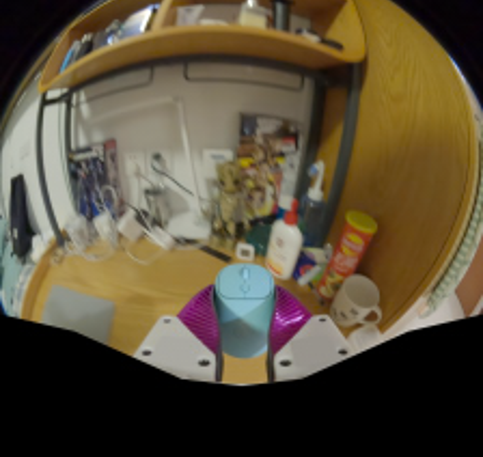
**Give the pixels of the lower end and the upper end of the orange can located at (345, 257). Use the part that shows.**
(320, 296) and (367, 215)

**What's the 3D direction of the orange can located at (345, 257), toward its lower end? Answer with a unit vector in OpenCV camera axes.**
x=-0.12, y=0.80, z=0.59

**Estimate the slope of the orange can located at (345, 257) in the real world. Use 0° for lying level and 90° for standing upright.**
87°

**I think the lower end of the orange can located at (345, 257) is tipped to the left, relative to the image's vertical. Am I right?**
Yes

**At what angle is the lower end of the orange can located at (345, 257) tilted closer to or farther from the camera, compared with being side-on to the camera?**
Farther by 36°

